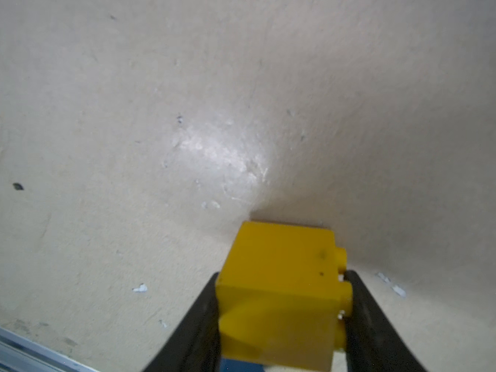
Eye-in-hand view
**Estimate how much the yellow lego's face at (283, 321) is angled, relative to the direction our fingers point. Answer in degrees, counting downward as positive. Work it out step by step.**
Normal (right, down, forward): x=-0.22, y=0.36, z=-0.91
Fingers: x=0.11, y=-0.57, z=0.81
Result: -14

